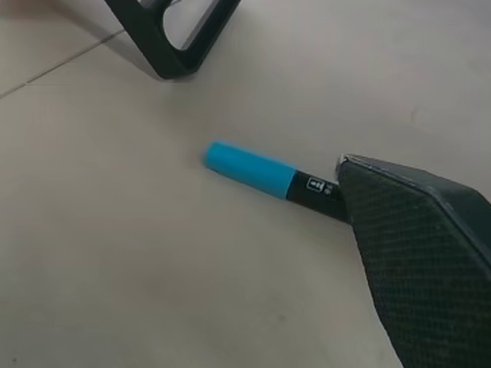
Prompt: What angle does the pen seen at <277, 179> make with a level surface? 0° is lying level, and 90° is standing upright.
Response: 2°.

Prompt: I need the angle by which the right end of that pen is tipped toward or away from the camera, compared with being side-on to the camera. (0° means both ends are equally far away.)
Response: 11° toward.

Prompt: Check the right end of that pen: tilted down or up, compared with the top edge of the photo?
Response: Down.

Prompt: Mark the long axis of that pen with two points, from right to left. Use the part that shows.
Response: <351, 211> and <208, 150>

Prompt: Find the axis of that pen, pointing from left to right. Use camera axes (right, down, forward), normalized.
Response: (0.89, 0.39, -0.24)

